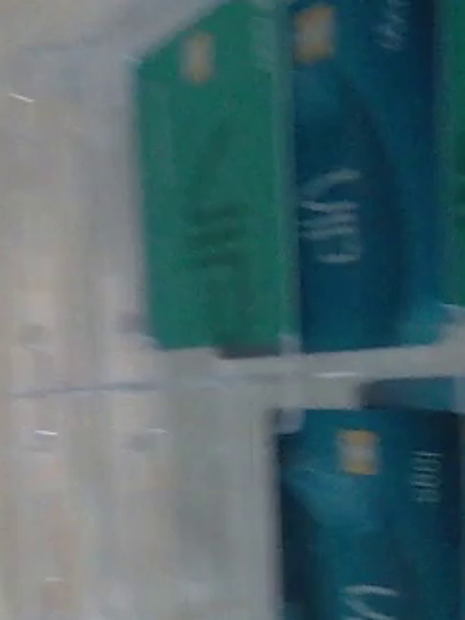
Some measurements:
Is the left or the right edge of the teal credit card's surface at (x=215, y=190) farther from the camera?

Left.

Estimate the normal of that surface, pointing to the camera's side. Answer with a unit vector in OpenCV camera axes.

[-0.73, 0.03, -0.69]

